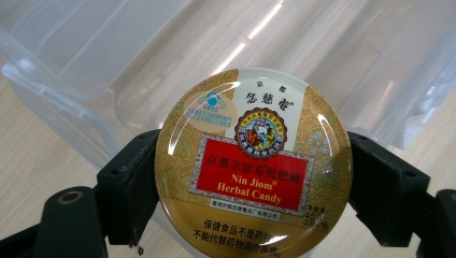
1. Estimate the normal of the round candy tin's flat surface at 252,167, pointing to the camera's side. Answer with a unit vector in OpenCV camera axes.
(-0.01, -0.04, -1.00)
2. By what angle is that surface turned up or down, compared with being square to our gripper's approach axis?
20° up.
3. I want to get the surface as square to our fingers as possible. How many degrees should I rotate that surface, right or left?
Turn it 1° right.
